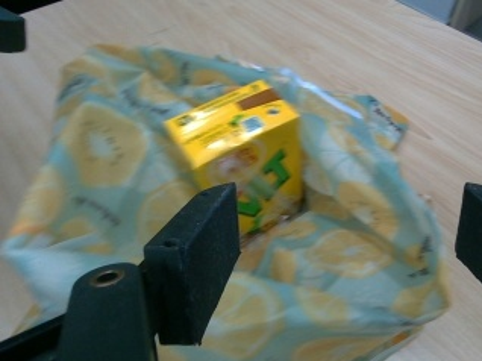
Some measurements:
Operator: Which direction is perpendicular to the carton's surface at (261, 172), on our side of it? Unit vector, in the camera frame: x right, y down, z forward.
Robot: x=0.50, y=0.65, z=-0.57
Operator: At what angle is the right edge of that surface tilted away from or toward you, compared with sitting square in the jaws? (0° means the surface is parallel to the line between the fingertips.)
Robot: 38° away
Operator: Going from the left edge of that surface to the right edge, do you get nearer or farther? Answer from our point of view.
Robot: farther
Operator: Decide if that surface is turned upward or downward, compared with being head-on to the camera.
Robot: down
